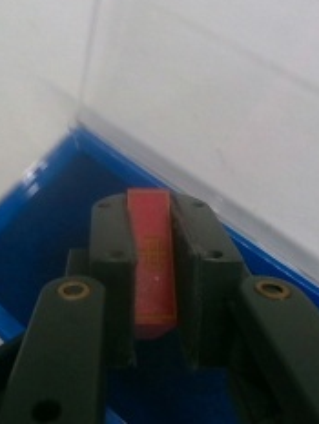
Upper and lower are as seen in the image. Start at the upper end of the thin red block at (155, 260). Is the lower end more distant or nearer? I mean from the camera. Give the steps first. Ends: lower (159, 337); upper (152, 187)
Axis, upper to lower (right, down, forward): [0.05, 0.89, -0.45]
Result: nearer
